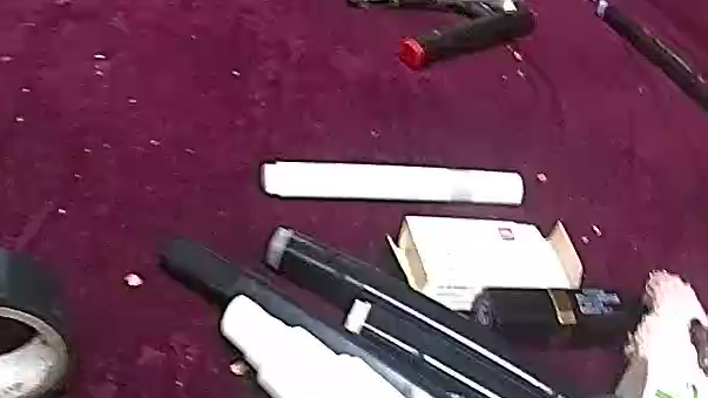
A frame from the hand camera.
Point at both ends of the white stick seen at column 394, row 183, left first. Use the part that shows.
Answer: column 261, row 179 and column 524, row 190
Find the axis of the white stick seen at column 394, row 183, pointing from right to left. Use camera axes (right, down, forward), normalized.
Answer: [-0.94, -0.02, -0.35]
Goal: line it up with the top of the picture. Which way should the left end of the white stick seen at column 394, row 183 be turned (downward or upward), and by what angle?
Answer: Turn it downward by 2 degrees
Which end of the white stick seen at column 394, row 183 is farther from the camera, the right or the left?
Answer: The right end
